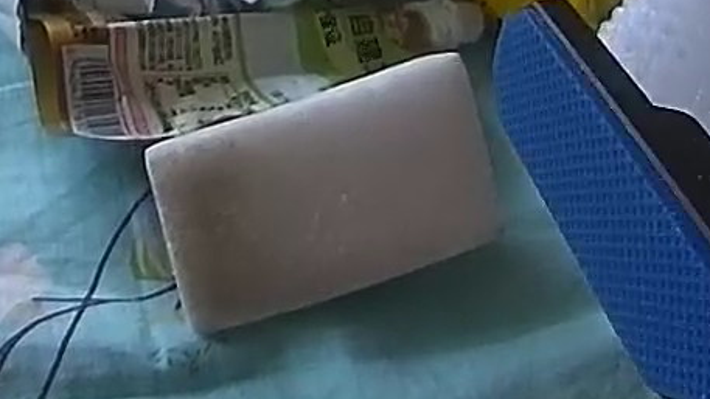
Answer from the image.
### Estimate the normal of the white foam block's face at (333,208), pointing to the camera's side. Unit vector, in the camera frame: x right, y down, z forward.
x=0.31, y=0.15, z=-0.94

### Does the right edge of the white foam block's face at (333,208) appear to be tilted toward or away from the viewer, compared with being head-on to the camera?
away from the viewer

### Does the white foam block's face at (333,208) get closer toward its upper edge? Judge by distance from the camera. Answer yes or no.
yes

